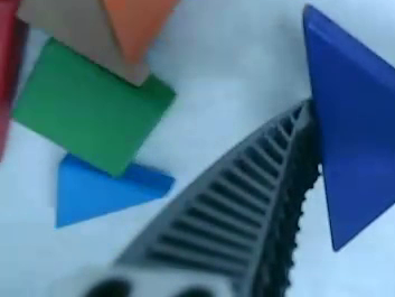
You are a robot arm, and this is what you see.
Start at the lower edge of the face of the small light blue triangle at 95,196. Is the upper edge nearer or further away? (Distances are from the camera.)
Nearer
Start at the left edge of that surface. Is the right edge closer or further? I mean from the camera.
Closer
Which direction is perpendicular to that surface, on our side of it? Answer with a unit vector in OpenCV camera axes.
(-0.27, 0.69, -0.67)
